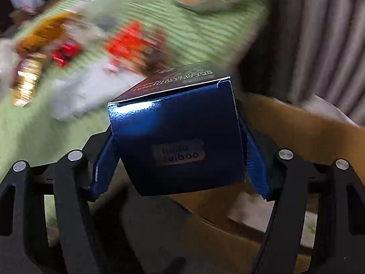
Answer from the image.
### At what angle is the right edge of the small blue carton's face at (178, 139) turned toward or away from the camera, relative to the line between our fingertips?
3° toward the camera

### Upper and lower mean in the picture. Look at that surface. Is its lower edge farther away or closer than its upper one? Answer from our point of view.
farther away

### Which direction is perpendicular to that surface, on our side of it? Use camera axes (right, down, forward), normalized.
[-0.04, 0.40, -0.92]

